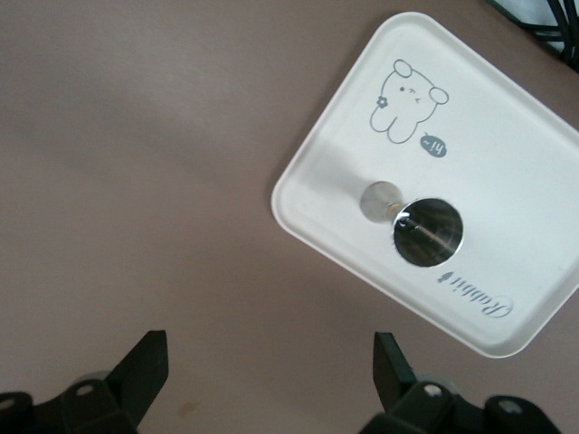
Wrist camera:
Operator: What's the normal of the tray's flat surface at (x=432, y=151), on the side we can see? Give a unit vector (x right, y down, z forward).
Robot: (0.01, 0.21, -0.98)
